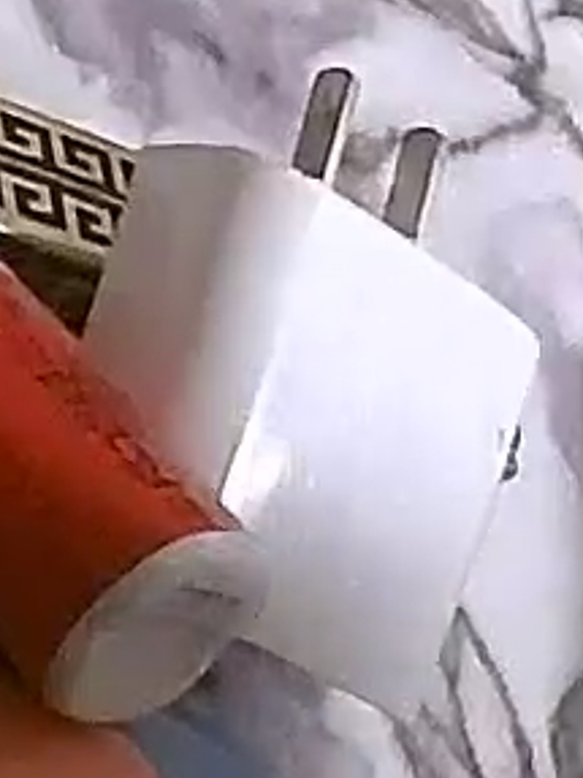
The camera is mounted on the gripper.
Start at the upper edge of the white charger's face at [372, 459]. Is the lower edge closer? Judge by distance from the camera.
no

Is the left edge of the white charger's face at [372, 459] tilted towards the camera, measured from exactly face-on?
yes

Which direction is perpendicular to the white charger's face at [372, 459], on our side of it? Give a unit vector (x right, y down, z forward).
x=0.56, y=0.11, z=-0.82

